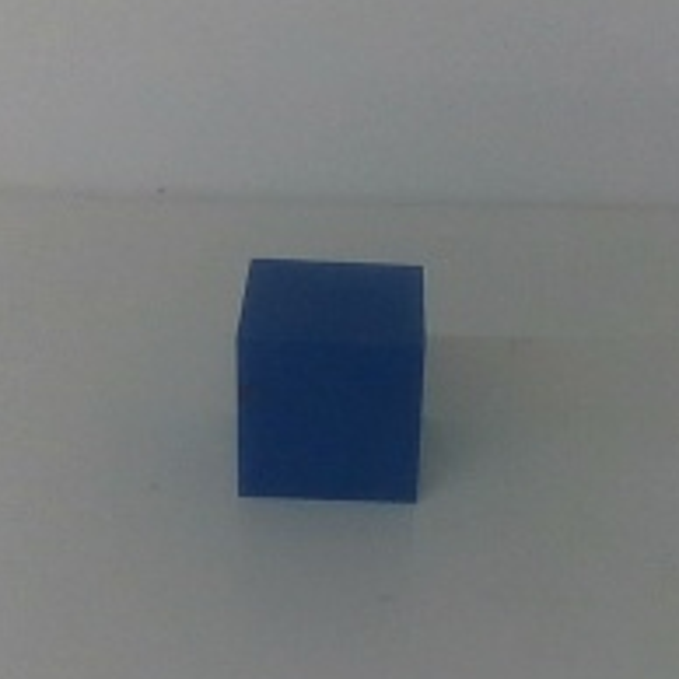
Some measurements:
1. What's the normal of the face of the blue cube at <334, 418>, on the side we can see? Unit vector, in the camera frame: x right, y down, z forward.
(-0.02, 0.54, -0.84)
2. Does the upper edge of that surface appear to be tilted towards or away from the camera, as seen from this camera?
towards
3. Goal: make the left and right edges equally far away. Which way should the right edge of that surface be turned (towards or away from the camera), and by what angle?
turn it away from the camera by 1 degree
